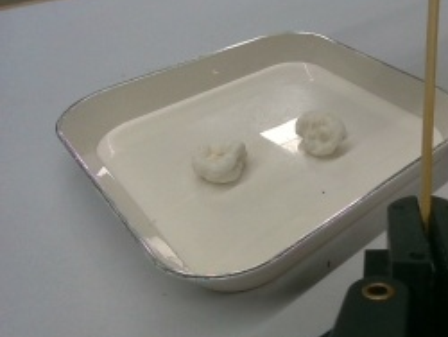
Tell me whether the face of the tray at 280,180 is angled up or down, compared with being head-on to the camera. Up
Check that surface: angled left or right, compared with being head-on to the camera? Left
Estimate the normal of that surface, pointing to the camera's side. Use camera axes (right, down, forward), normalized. (-0.24, -0.75, -0.61)
